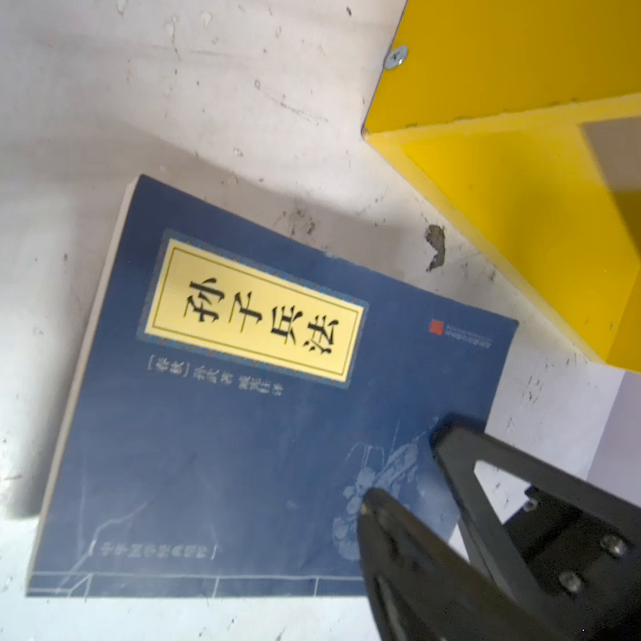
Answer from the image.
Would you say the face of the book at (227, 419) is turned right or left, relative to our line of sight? right
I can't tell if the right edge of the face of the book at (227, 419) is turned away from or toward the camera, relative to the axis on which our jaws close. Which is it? away
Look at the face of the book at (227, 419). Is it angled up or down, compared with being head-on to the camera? down
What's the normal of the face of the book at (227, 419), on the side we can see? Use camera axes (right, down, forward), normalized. [0.65, 0.17, -0.74]
